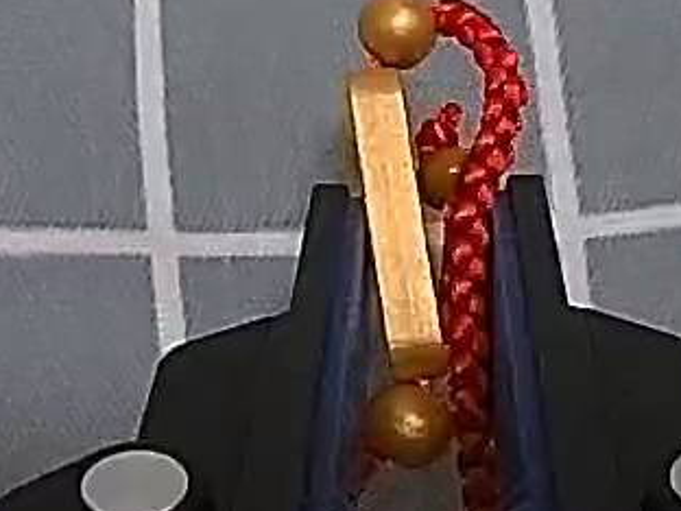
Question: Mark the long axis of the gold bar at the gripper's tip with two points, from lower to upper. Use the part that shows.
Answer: (x=421, y=381) and (x=369, y=67)

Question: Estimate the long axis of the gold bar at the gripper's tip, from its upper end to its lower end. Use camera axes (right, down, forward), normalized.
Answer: [0.12, 0.89, -0.43]

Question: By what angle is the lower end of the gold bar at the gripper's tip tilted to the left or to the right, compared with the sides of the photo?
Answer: 9 degrees to the right.

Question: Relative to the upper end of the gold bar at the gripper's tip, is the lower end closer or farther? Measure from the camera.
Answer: Closer.

